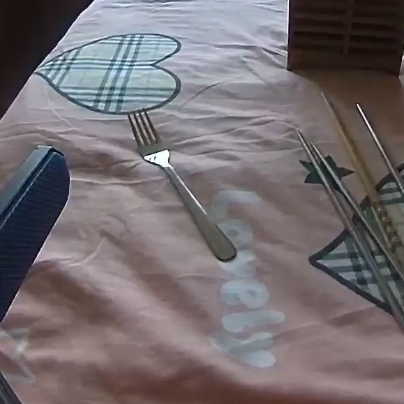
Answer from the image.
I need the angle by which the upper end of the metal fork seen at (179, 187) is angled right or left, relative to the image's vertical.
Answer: Left by 34°
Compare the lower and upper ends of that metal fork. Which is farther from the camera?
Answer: Upper
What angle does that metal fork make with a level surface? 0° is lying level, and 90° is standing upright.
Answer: 1°
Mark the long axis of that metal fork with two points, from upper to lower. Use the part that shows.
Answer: (131, 112) and (231, 259)
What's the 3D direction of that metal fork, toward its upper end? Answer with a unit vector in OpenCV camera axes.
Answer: [-0.46, -0.65, 0.61]
